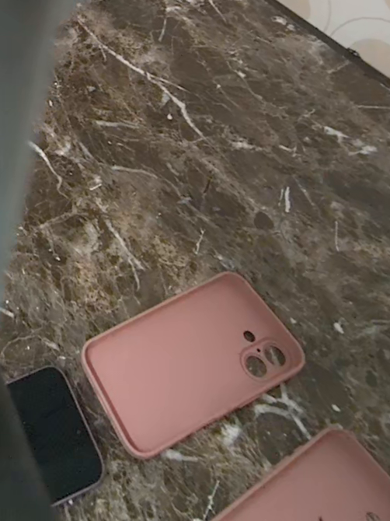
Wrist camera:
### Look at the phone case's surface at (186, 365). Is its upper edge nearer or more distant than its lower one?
More distant.

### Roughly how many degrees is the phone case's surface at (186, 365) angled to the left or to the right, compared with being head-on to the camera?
16° right.

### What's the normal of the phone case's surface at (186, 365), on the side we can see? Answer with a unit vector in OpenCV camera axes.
[0.27, -0.46, -0.84]

